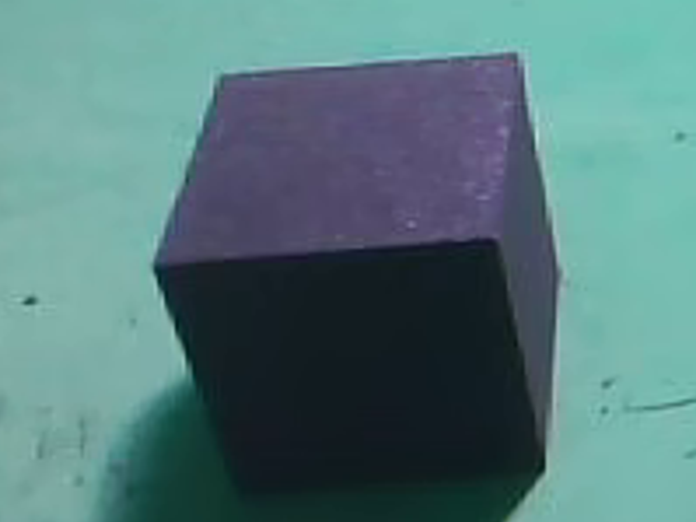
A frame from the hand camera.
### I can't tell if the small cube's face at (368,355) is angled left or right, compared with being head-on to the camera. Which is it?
Left

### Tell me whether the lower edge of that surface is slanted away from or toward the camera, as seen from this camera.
Away

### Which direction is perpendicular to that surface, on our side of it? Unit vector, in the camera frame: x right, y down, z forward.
x=-0.13, y=0.64, z=-0.75

